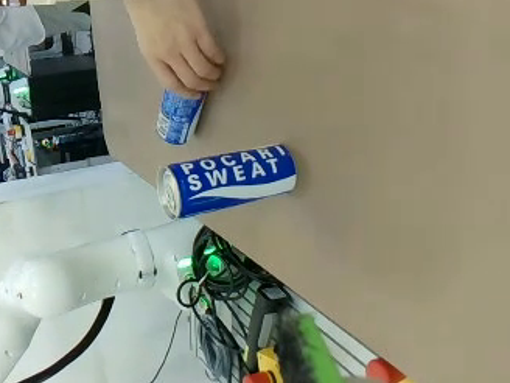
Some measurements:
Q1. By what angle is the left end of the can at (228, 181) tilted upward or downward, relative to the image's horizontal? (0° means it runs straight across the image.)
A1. Down by 10 degrees.

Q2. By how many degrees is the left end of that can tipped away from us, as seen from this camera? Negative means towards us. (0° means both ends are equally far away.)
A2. -25

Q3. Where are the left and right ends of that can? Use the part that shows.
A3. (159, 194) and (297, 169)

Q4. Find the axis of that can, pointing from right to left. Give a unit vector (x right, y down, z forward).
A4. [-0.88, 0.17, -0.45]

